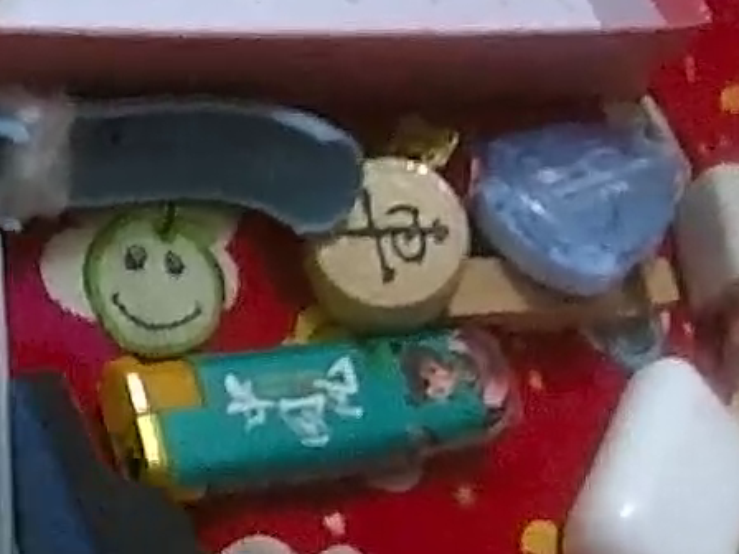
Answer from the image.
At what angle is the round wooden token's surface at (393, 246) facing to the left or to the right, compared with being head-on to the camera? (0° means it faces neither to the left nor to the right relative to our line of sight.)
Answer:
9 degrees right
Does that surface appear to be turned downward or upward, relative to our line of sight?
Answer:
up
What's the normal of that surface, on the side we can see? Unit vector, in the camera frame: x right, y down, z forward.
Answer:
x=0.13, y=-0.37, z=-0.92
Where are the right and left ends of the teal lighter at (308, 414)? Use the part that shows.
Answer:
(506, 377) and (106, 442)
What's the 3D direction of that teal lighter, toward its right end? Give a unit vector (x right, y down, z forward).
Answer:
x=0.75, y=-0.05, z=0.65
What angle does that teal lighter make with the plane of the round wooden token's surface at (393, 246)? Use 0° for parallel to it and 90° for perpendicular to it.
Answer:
29 degrees
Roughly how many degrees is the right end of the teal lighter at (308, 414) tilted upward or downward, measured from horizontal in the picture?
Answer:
9 degrees up
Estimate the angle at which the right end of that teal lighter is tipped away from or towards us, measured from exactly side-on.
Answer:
39 degrees away
